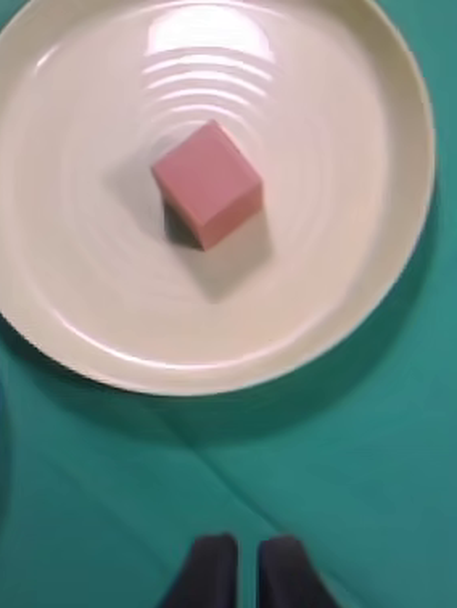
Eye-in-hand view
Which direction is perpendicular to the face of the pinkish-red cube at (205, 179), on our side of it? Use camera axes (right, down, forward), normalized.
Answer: [-0.04, -0.15, -0.99]
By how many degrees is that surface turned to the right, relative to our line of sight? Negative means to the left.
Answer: -4
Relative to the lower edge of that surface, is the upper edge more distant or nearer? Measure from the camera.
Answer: More distant.
